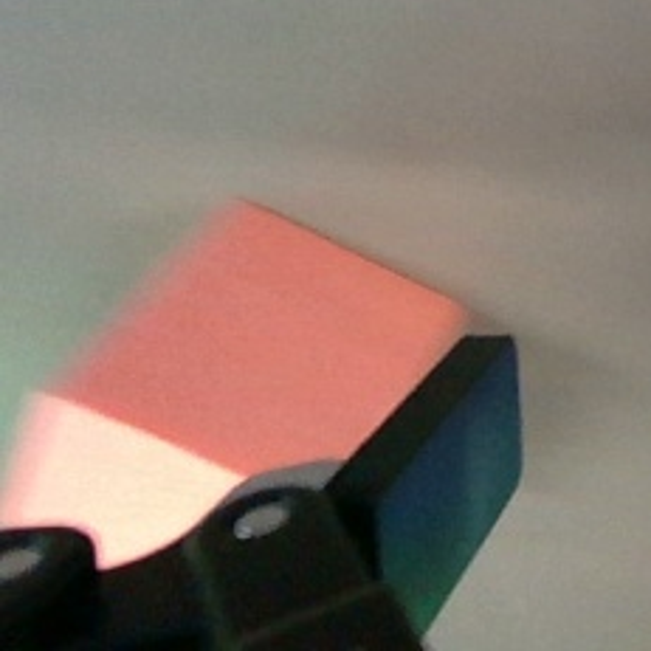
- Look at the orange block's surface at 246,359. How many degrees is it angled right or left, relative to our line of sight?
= 11° right
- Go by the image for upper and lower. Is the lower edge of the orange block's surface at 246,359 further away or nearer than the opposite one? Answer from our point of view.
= nearer
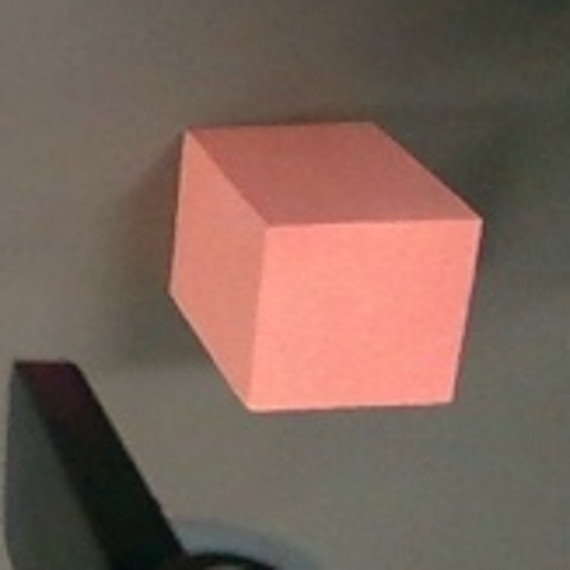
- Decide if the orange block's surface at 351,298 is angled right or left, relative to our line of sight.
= right
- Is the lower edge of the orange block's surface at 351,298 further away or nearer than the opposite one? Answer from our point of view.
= further away
